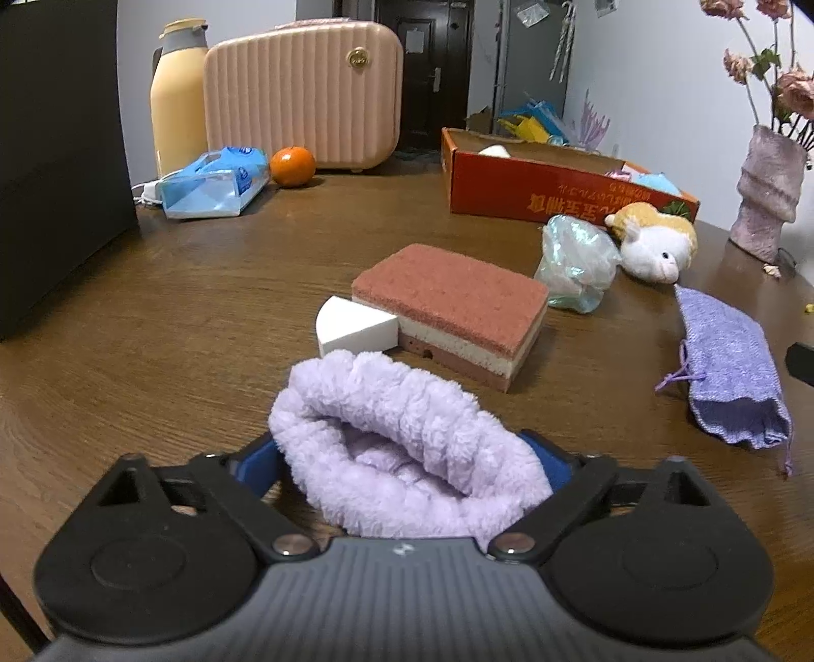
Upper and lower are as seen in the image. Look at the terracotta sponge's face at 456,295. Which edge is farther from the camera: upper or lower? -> The upper edge
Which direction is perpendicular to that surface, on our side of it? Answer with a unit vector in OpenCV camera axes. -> [0.04, -0.79, -0.62]
